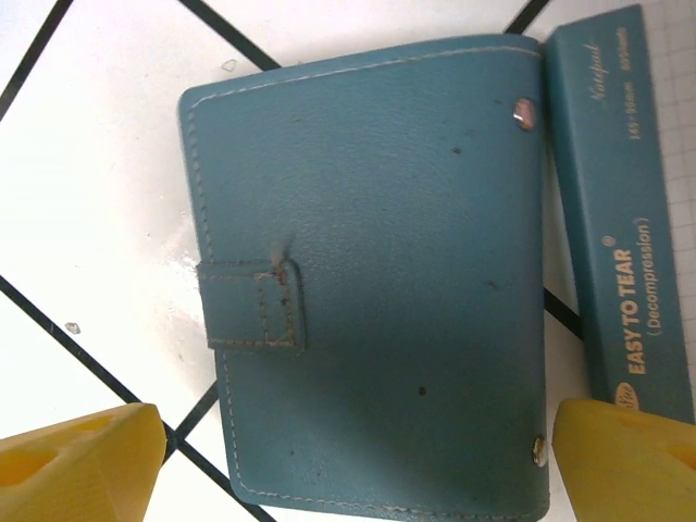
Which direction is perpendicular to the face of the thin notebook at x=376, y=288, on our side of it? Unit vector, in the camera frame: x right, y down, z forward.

[-0.20, 0.11, -0.97]

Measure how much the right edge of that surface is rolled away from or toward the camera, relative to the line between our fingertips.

11 degrees toward the camera.

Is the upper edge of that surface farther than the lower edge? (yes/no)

No.

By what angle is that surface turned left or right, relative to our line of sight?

8 degrees left.

